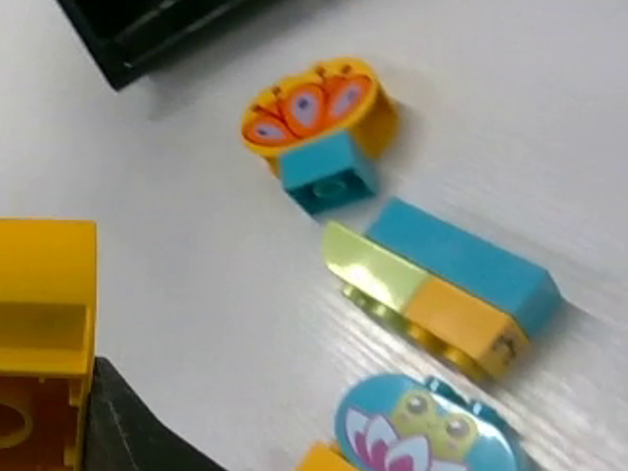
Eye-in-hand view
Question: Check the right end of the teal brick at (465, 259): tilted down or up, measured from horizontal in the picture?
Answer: Down

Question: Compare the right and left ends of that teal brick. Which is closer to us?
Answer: Right

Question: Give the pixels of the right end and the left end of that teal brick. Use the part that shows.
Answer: (559, 309) and (379, 214)

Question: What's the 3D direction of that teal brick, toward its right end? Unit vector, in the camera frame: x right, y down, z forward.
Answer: [0.73, 0.46, -0.50]

